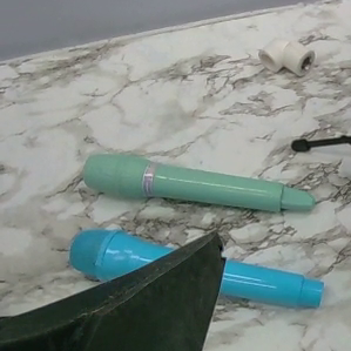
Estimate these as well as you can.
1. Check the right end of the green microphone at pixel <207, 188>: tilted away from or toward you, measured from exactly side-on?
toward
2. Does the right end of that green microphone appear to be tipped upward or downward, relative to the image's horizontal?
down
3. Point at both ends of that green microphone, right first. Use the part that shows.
<314, 203> and <83, 170>
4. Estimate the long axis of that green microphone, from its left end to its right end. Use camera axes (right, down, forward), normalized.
x=0.95, y=0.14, z=-0.28
